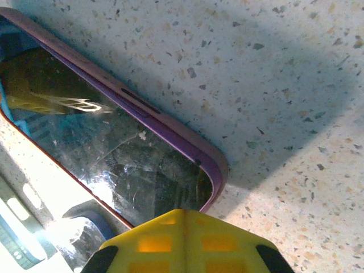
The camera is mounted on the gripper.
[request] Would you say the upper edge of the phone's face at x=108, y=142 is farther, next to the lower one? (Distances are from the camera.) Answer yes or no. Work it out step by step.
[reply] Normal (right, down, forward): (-0.40, 0.28, -0.87)
Result: No
